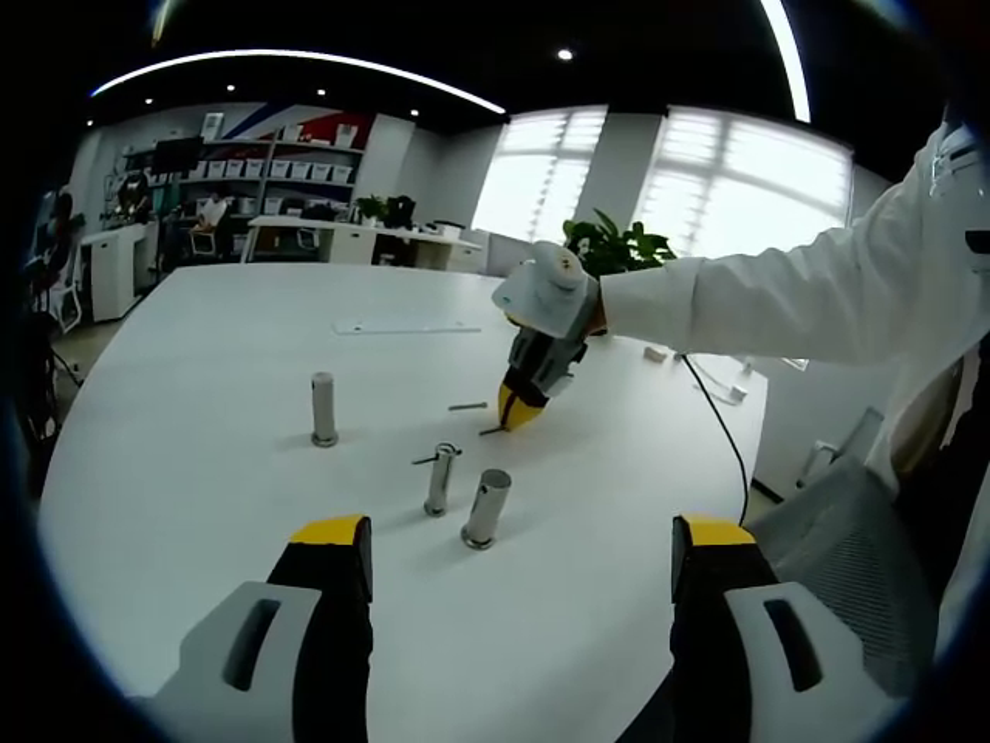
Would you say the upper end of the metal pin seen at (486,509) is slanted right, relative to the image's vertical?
yes
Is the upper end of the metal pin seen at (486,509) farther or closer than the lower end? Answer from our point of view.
closer
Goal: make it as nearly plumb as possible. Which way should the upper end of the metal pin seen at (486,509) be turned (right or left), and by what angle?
turn it right by 1°
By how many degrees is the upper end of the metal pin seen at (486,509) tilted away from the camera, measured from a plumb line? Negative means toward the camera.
1
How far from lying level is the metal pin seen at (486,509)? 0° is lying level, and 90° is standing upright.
88°
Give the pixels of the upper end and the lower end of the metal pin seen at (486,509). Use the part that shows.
(499,469) and (474,548)
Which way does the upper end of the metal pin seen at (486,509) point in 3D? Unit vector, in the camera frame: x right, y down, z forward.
x=0.23, y=-0.89, z=-0.38
